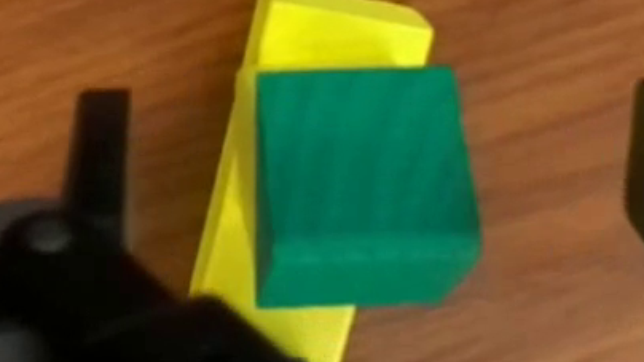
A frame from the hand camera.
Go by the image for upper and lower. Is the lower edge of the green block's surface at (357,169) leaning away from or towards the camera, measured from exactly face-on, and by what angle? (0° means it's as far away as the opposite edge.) 28 degrees towards.
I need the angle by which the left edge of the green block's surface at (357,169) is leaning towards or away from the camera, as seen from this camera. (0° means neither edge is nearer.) 7 degrees towards.
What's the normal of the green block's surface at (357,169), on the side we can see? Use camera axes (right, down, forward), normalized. [0.08, -0.46, -0.88]
